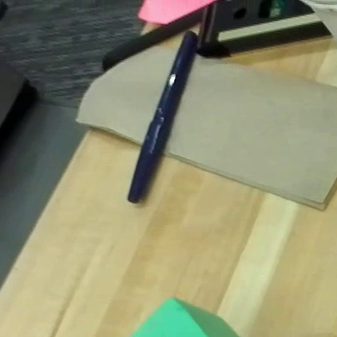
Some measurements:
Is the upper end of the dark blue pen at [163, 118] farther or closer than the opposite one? farther
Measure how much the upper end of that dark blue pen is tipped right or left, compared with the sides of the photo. 19° right
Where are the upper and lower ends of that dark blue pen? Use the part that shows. [193, 32] and [133, 203]
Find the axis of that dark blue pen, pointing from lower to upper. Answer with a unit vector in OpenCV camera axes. x=0.30, y=-0.87, z=0.39
